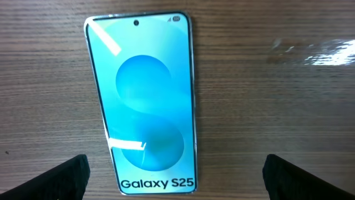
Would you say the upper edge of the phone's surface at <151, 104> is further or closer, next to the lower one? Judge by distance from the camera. Closer
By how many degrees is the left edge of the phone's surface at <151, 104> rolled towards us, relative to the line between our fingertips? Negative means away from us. -1
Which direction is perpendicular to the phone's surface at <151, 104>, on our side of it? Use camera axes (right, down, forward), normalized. x=-0.02, y=0.30, z=-0.95
